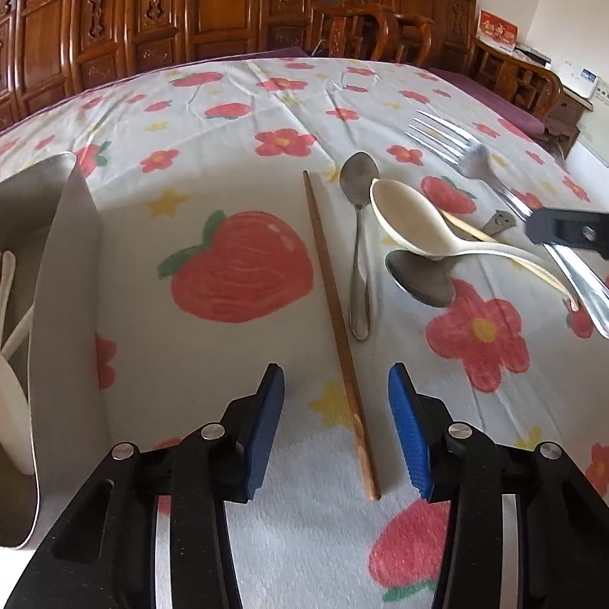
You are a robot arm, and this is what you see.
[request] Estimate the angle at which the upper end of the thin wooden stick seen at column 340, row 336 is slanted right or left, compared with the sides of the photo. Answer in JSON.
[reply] {"direction": "left", "degrees": 12}
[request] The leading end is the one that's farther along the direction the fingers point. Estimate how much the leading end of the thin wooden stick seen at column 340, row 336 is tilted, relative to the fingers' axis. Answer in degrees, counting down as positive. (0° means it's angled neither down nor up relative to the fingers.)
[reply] -40
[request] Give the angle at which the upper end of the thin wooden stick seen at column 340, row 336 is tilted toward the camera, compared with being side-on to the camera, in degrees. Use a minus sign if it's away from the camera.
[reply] -36
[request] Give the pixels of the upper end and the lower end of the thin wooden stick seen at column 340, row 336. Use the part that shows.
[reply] column 306, row 170 and column 375, row 500
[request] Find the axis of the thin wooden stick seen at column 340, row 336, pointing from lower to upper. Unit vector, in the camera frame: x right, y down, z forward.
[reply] (-0.12, -0.83, 0.54)
